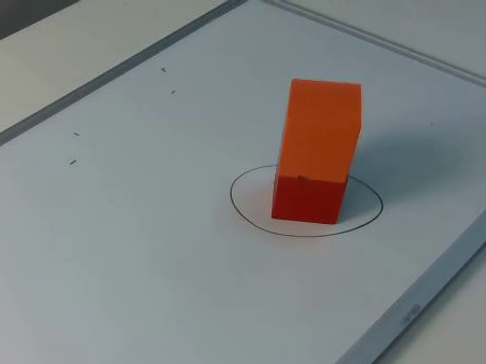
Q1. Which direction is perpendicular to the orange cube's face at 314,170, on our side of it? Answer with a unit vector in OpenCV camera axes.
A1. (-0.13, 0.67, -0.73)

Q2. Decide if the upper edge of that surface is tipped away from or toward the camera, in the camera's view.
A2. Toward the camera

